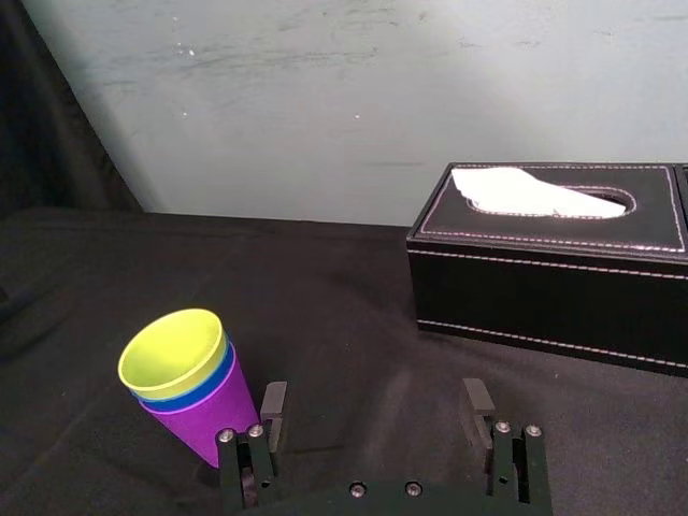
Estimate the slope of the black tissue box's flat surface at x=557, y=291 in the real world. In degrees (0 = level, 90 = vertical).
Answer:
89 degrees
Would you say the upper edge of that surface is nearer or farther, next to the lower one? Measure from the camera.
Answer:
Nearer
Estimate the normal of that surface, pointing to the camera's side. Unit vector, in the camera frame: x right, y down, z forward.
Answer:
x=-0.43, y=0.59, z=-0.68
